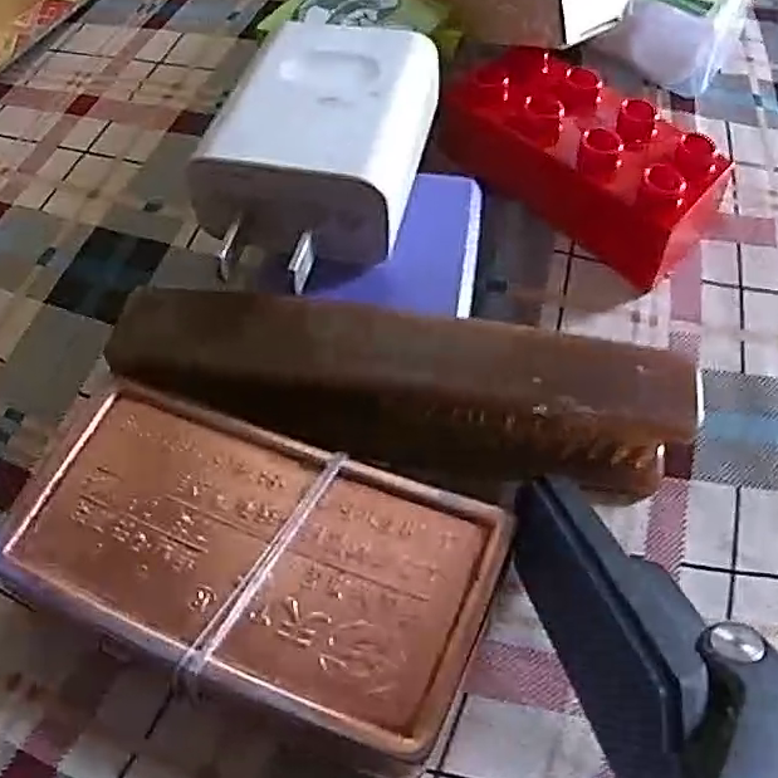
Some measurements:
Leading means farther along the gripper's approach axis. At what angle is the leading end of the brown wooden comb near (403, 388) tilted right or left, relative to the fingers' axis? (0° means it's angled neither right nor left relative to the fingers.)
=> Left by 72°.
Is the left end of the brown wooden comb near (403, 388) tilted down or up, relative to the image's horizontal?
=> Up.
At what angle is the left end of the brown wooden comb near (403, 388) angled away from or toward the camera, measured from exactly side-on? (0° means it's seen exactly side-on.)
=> Away from the camera by 3°.
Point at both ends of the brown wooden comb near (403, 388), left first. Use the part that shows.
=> (111, 324) and (693, 444)
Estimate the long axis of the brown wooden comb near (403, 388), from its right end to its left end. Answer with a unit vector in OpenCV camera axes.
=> (-0.98, -0.21, 0.06)
